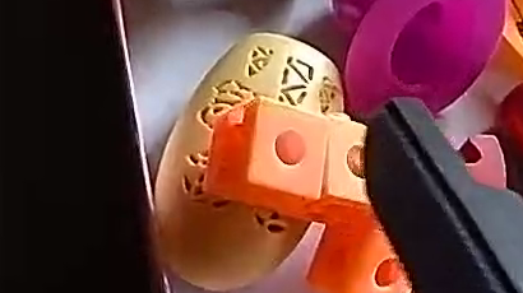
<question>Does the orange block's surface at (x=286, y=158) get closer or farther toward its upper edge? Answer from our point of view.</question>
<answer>Farther</answer>
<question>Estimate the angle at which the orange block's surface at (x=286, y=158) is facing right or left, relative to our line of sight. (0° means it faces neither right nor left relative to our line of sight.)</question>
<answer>31° right</answer>
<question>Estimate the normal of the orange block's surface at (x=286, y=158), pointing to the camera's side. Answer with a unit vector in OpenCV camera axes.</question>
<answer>(0.48, -0.18, -0.86)</answer>
